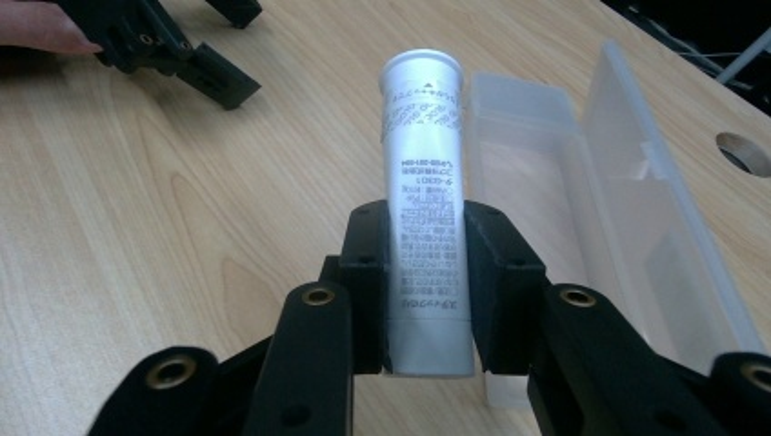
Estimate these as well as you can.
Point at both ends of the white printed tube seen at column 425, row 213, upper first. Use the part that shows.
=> column 419, row 50 and column 430, row 376
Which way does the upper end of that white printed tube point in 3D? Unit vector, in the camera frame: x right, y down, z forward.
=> [0.00, -0.95, 0.31]
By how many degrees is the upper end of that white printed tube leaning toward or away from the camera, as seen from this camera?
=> 22 degrees away from the camera
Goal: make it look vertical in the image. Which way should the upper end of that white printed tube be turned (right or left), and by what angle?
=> turn it 2 degrees right
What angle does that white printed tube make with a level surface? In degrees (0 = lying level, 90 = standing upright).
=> 16 degrees
